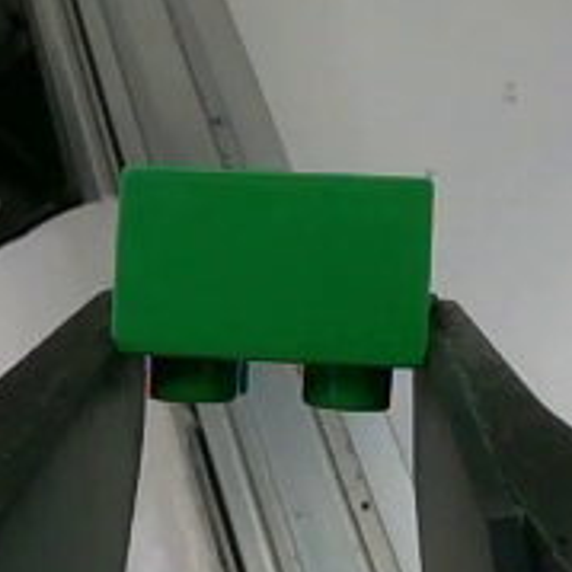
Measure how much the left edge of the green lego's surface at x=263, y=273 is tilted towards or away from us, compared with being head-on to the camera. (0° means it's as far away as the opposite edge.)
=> Away by 4°.
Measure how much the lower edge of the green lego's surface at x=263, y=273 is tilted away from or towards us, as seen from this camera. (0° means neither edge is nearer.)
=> Towards by 6°.
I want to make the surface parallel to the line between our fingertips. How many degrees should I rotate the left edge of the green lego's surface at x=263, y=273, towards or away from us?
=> Turn it towards us by 1°.
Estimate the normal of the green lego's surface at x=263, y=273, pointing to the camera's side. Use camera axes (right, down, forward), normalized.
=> [-0.05, -0.09, -1.00]
